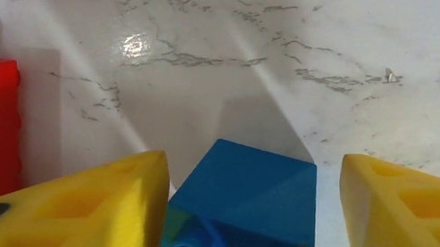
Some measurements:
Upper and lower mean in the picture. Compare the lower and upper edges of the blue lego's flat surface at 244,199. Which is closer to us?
the lower edge
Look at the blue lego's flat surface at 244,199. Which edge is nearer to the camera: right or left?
the left edge
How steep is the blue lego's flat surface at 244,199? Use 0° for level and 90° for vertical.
86 degrees
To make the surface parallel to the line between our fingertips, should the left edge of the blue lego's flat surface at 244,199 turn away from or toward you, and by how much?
turn it away from me by 8 degrees
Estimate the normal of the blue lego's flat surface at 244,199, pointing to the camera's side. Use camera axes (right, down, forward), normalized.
[0.12, -0.90, -0.42]
